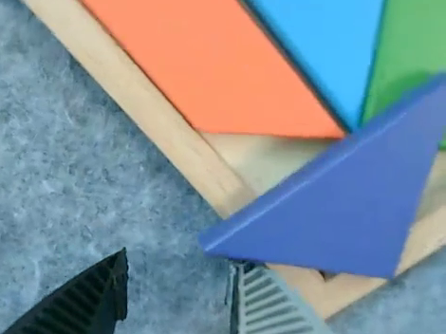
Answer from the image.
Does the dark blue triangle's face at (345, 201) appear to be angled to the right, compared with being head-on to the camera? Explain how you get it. Normal (right, down, forward): (0.15, 0.28, -0.95)
Result: Yes
